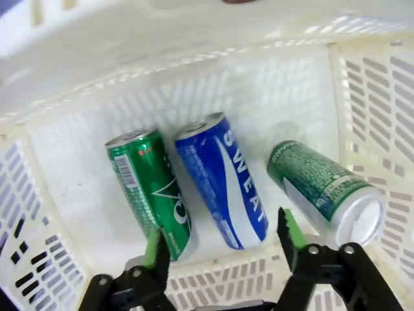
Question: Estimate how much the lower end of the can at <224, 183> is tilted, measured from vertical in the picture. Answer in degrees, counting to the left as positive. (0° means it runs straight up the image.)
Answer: -26

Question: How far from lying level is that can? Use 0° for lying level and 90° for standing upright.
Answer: 0 deg

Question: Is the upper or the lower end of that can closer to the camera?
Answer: the upper end

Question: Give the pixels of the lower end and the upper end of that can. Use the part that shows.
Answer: <254, 246> and <194, 121>

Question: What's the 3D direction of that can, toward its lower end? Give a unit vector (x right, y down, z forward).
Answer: [0.42, 0.86, 0.30]

